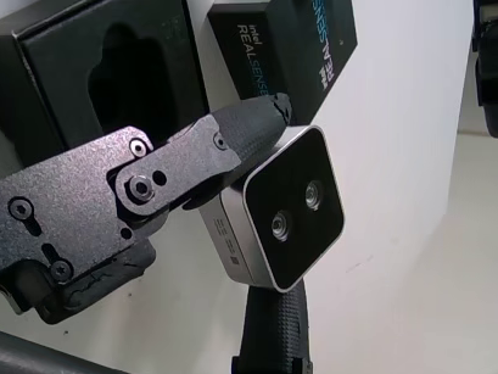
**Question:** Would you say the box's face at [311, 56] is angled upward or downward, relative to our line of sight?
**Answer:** Downward.

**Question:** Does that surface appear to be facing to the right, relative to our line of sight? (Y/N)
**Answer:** Y

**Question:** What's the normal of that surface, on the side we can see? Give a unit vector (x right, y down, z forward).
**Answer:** x=0.82, y=0.20, z=-0.53

